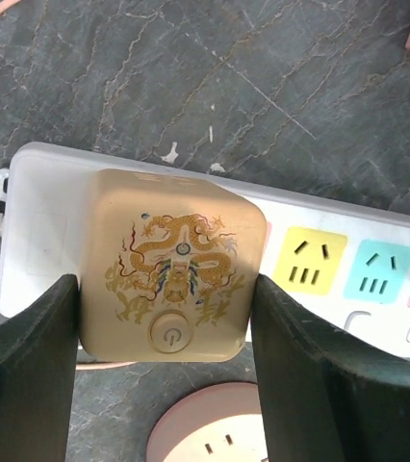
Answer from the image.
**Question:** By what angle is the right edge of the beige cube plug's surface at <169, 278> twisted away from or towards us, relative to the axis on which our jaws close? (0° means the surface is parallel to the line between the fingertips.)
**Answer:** 10° away from us.

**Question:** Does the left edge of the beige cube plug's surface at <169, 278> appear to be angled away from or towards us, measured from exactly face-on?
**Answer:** Towards us.

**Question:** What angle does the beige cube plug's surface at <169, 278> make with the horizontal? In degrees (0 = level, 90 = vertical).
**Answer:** 7°.

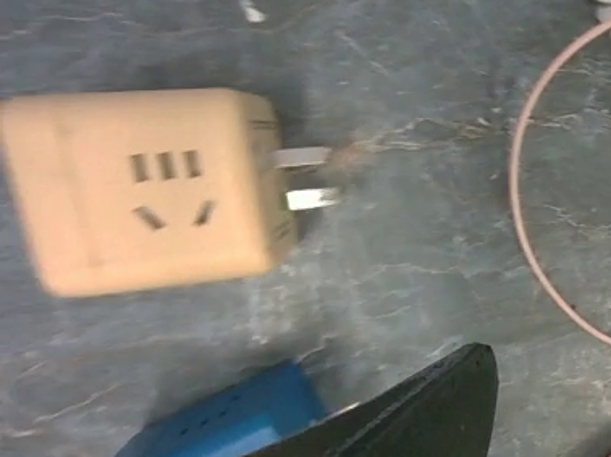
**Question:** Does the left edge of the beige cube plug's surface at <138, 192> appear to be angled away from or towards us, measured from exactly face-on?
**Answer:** Away from us.

